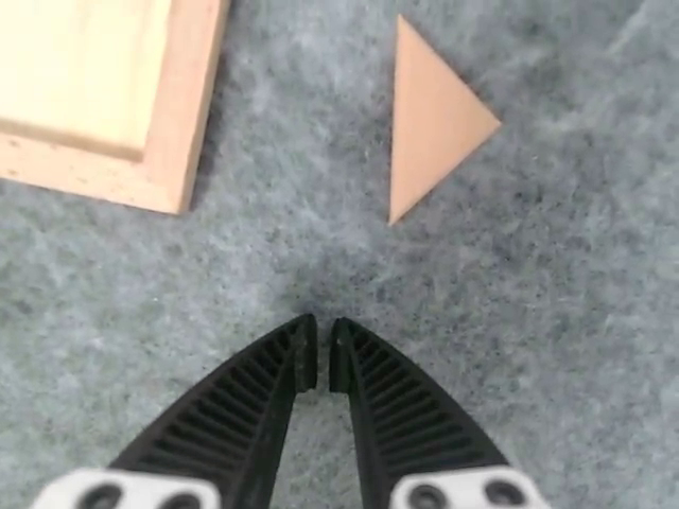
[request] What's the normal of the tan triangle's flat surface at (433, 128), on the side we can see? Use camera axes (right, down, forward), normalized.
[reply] [-0.02, 0.15, -0.99]
